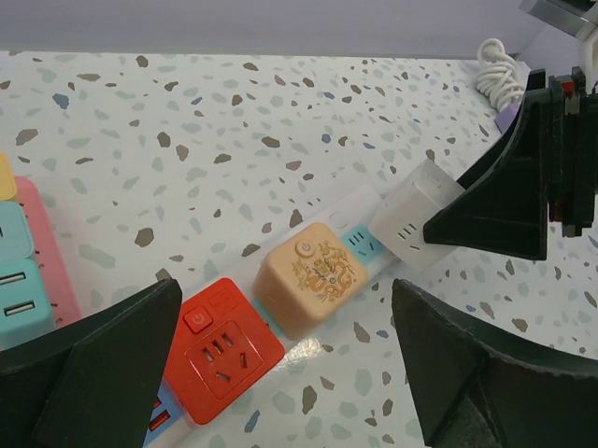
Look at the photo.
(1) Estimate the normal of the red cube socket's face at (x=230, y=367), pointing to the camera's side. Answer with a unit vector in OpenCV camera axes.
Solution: x=0.29, y=-0.48, z=-0.82
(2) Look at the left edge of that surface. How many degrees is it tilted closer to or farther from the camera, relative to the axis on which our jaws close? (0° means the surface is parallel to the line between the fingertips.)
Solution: 17° closer
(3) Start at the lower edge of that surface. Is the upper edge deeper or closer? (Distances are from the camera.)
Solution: deeper
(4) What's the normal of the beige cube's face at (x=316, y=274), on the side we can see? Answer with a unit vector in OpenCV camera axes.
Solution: x=0.27, y=-0.50, z=-0.83
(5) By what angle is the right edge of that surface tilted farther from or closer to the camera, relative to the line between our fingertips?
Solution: 15° farther
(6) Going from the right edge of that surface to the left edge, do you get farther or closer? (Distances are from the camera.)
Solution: closer
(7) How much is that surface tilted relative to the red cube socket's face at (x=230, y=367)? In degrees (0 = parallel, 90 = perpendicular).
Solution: 2°
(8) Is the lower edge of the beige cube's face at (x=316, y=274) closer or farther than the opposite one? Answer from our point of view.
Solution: closer
